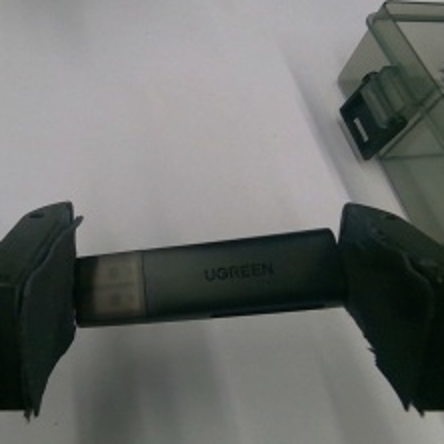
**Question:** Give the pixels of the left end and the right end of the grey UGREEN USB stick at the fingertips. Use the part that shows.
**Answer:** <74, 295> and <342, 267>

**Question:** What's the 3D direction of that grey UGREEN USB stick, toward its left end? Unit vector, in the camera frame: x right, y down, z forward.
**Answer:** (-0.99, 0.11, -0.12)

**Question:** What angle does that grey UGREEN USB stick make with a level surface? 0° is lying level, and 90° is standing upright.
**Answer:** 12 degrees

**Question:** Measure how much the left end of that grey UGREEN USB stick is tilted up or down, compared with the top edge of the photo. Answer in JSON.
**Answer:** {"direction": "down", "degrees": 6}

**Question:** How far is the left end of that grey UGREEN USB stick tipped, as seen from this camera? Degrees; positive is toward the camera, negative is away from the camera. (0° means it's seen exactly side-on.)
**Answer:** 5

